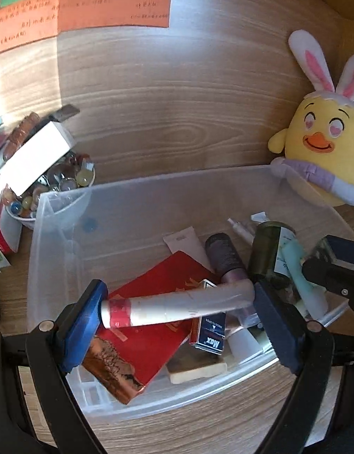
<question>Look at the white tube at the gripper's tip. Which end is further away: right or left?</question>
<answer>Right</answer>
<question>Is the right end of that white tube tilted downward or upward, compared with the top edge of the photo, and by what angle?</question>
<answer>Up by 10 deg</answer>
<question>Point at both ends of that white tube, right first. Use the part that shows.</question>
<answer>[254, 289] and [100, 316]</answer>
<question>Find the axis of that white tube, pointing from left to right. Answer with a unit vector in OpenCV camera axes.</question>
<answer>x=0.97, y=-0.10, z=0.22</answer>
